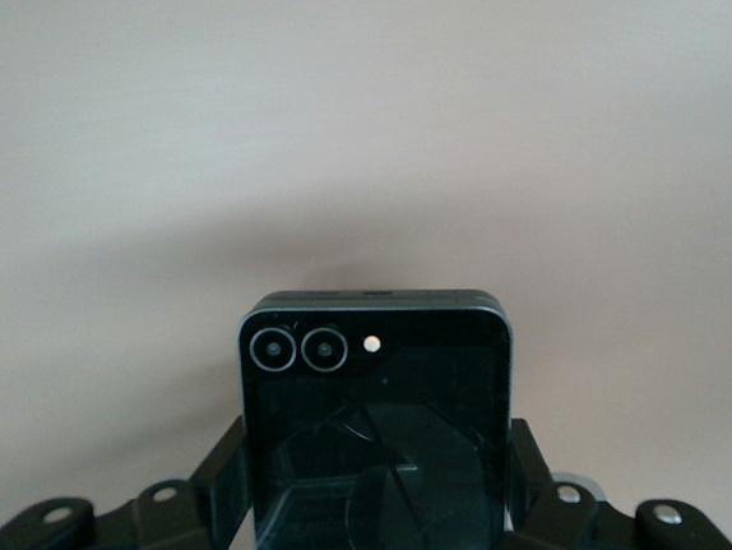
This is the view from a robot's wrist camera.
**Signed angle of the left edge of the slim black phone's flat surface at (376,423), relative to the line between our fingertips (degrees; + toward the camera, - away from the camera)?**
1

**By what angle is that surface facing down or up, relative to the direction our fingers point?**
3 degrees down.

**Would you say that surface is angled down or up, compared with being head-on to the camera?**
Down.

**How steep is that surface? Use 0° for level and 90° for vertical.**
15 degrees.

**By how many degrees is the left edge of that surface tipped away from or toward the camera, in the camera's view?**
3 degrees away from the camera.

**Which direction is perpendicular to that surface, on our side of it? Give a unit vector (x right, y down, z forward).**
[-0.08, 0.18, -0.98]

